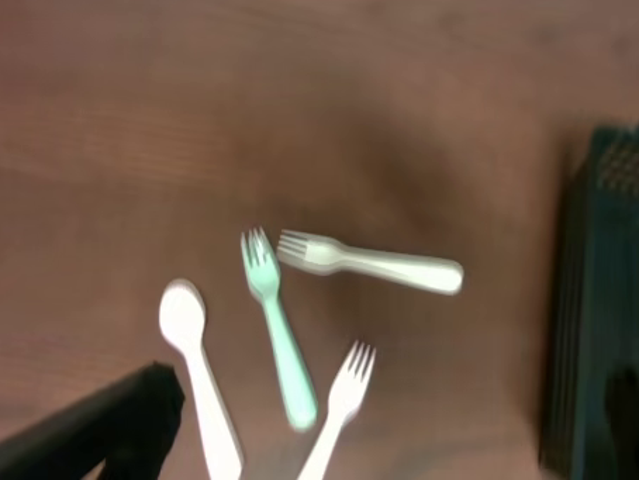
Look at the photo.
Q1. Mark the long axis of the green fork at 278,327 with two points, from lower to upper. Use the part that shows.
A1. 308,429 and 250,231

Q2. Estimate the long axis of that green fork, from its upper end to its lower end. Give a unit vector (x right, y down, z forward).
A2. x=0.30, y=0.89, z=-0.34

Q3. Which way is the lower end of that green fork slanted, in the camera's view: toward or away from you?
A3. Toward

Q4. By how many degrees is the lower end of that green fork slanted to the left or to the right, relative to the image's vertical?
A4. Right by 16°

